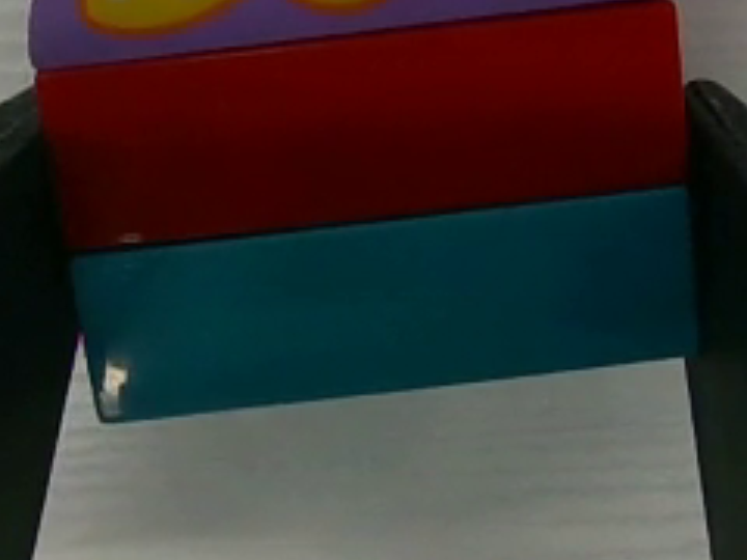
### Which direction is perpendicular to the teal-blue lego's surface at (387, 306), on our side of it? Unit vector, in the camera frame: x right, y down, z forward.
[-0.01, 0.43, -0.90]

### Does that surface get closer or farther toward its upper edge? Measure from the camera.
Closer.

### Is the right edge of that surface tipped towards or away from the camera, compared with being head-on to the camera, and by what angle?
0°.

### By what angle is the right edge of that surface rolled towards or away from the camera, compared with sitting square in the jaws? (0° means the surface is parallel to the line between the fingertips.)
2° away.

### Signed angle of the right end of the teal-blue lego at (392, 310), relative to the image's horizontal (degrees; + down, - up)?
-7

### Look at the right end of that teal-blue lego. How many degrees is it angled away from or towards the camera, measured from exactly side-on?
3° towards.

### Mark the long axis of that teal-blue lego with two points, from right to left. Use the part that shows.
(699, 273) and (78, 347)

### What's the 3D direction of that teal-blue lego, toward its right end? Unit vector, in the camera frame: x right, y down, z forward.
[0.99, -0.11, -0.07]

